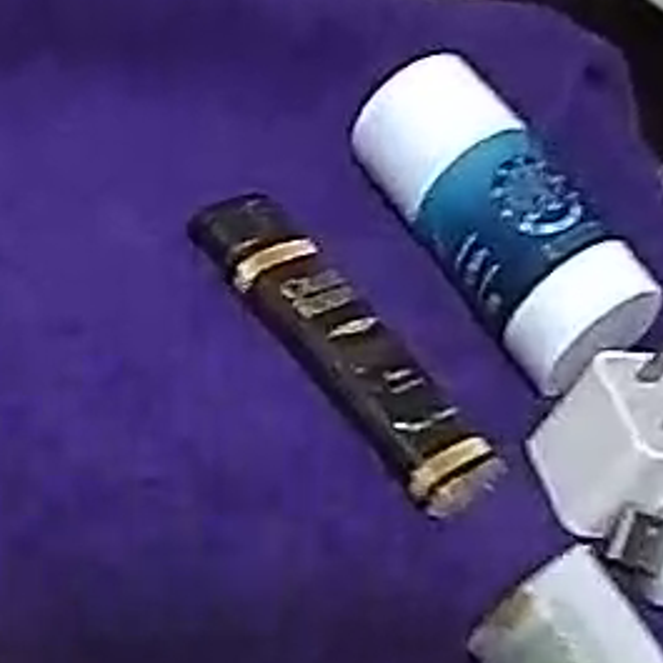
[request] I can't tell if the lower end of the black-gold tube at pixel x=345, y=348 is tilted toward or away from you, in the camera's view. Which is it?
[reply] toward
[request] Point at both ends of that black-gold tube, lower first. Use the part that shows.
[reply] x=474, y=499 and x=211, y=201
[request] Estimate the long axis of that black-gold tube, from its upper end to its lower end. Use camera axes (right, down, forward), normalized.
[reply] [0.65, 0.71, -0.27]
